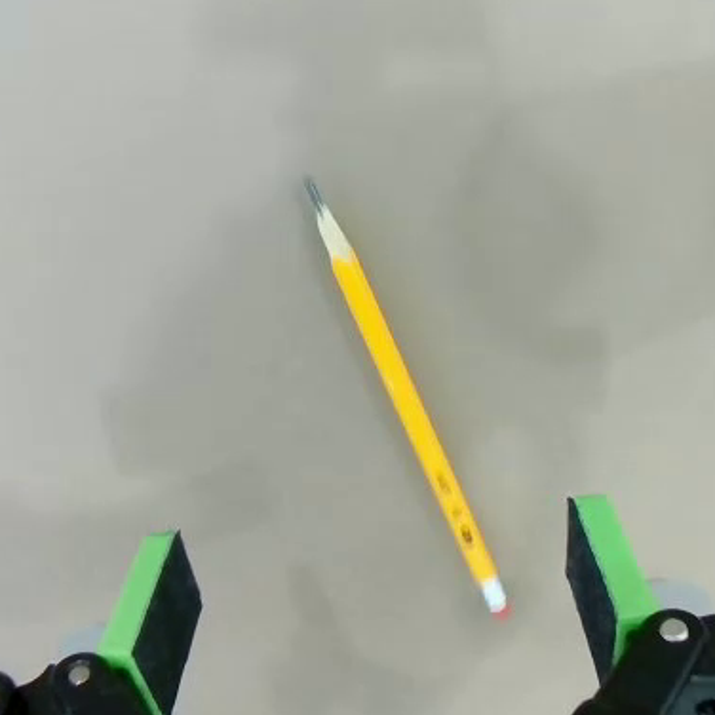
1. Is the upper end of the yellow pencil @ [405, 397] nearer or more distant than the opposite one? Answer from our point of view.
nearer
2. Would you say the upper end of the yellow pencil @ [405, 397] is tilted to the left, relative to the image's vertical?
yes
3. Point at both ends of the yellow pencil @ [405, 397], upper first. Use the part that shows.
[306, 180] and [503, 615]
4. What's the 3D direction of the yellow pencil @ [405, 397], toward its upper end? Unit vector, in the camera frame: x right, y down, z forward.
[-0.40, -0.87, -0.30]
